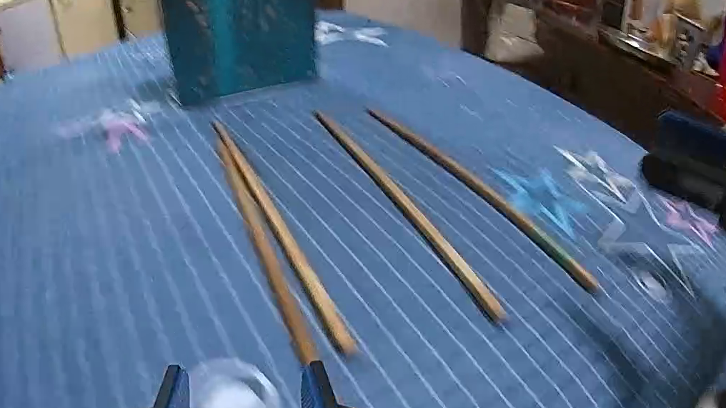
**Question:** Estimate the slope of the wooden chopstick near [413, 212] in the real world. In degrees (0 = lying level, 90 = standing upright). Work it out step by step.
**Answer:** Ends: upper [315, 112]; lower [501, 321]
Axis, lower to upper (right, down, forward): [-0.44, -0.54, 0.71]
Up: [0.08, -0.81, -0.58]
Result: 0°

